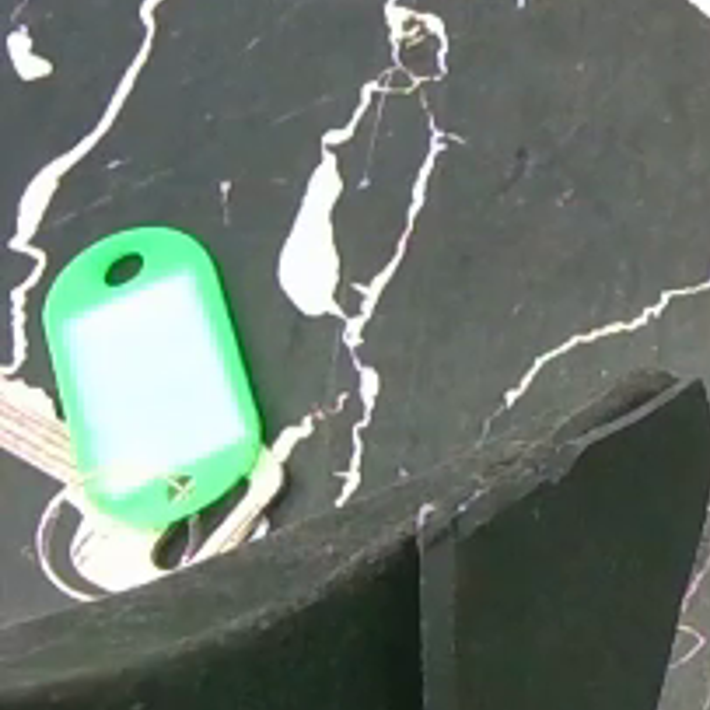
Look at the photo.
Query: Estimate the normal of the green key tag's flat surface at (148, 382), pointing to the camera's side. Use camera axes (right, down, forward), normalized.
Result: (-0.43, -0.42, -0.80)
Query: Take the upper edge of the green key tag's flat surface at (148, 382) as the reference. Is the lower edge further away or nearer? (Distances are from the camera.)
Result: nearer
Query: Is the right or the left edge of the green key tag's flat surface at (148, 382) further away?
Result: left
